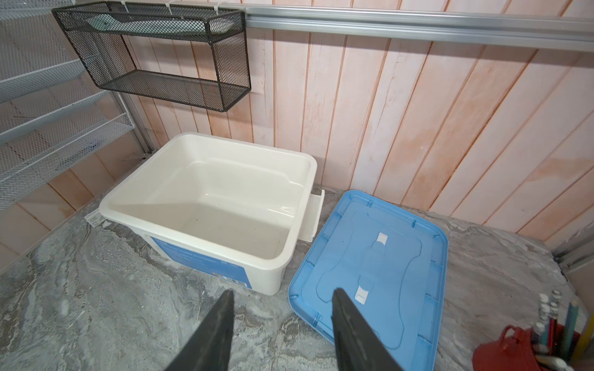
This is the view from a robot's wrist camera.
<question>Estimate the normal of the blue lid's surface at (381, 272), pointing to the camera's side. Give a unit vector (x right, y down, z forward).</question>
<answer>(0.04, -0.70, -0.71)</answer>
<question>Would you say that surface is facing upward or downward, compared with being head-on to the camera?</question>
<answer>upward</answer>
